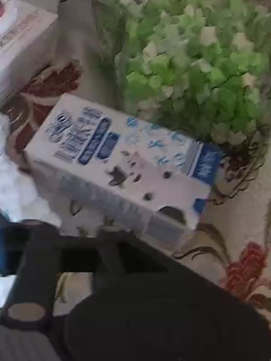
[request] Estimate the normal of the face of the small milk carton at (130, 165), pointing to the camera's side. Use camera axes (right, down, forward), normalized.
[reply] [0.07, -0.49, -0.87]
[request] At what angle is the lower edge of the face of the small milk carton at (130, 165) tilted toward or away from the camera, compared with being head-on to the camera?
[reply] 32° toward
